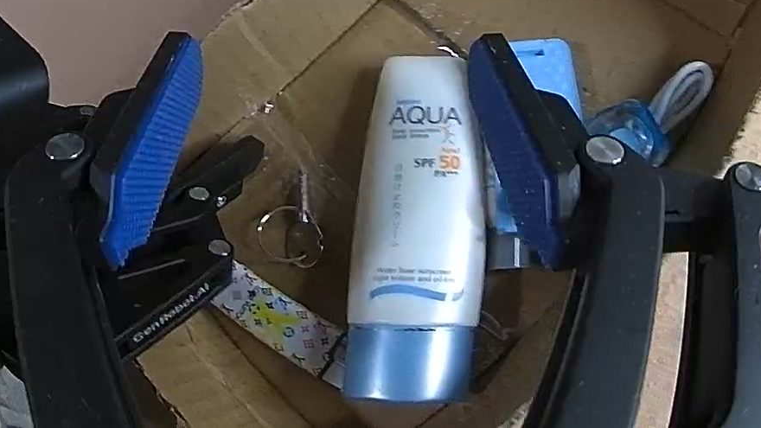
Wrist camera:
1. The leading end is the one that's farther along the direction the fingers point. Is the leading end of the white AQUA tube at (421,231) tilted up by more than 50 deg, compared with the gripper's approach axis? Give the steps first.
Ends: upper (422,55); lower (413,402)
Axis, lower to upper (right, down, forward): x=0.04, y=-0.97, z=0.25
Fingers: x=-0.08, y=-0.74, z=0.66
Result: no
